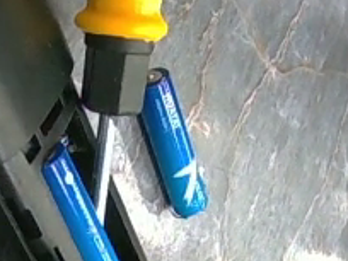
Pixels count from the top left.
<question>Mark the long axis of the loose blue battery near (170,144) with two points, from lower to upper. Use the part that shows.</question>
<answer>(190,217) and (150,70)</answer>
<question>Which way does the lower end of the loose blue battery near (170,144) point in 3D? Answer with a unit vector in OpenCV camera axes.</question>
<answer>(0.24, 0.86, 0.46)</answer>
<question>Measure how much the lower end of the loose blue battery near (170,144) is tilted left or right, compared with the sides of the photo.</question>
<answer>Right by 15 degrees.</answer>
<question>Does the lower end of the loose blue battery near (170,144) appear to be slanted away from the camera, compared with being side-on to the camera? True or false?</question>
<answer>True.</answer>
